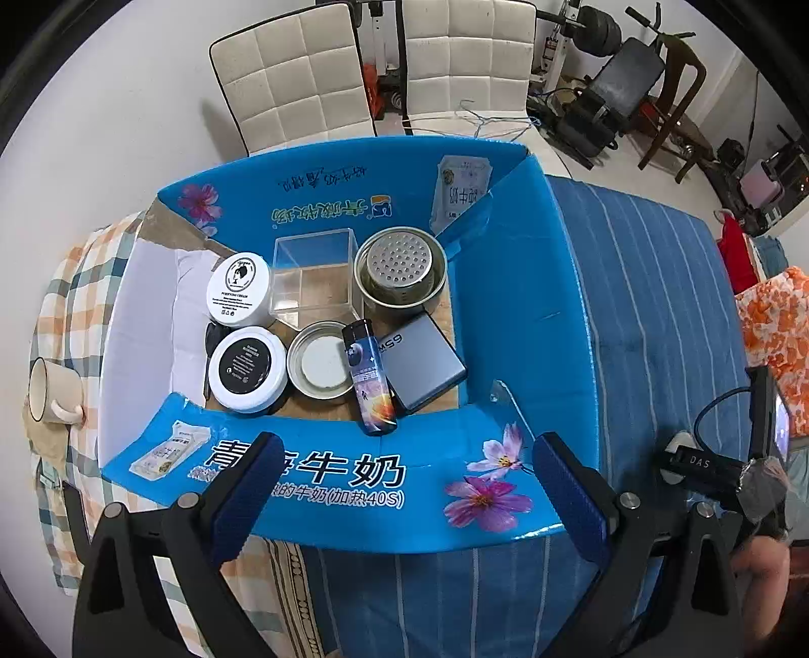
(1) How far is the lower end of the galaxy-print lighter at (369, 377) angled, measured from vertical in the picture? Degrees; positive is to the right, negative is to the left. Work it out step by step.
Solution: Ends: lower (383, 435); upper (356, 320)
Result: 14
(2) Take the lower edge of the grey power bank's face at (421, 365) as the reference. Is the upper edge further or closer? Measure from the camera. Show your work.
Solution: Normal (right, down, forward): (-0.06, -0.29, -0.96)
Result: Further
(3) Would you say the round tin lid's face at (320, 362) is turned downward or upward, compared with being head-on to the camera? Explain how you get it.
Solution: Normal (right, down, forward): (0.00, -0.33, -0.94)
Result: Upward
